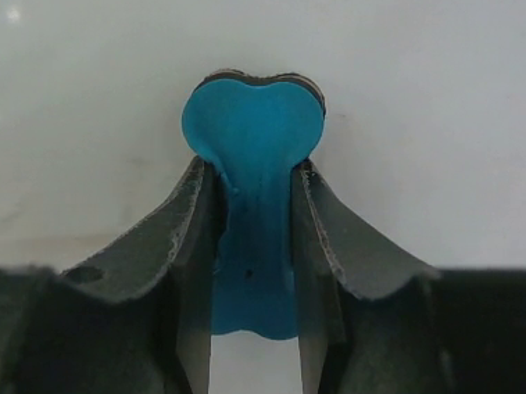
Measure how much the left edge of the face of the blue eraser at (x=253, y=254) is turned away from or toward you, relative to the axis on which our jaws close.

0 degrees

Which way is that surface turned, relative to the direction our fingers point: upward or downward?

Up

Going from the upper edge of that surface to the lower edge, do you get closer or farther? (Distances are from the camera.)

Farther

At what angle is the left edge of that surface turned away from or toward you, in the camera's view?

0 degrees

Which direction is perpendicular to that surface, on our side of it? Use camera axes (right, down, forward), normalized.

x=0.01, y=0.34, z=-0.94

